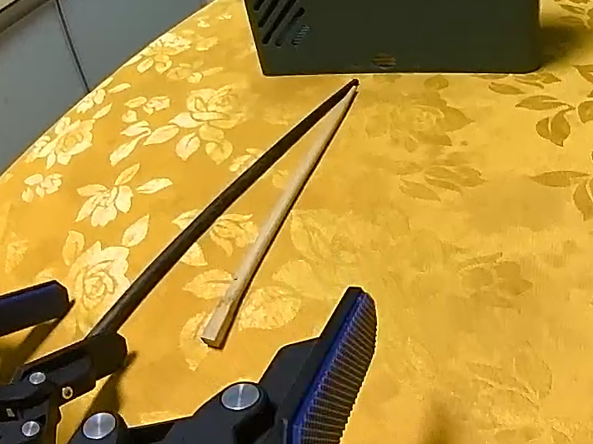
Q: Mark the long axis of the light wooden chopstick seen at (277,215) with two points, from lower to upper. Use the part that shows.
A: (209,346) and (355,89)
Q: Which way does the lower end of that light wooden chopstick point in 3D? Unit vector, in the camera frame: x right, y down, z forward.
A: (-0.37, 0.67, -0.64)
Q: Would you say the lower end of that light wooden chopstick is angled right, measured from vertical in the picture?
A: no
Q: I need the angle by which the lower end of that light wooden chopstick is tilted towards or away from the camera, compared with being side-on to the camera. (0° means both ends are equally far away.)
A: towards by 43 deg
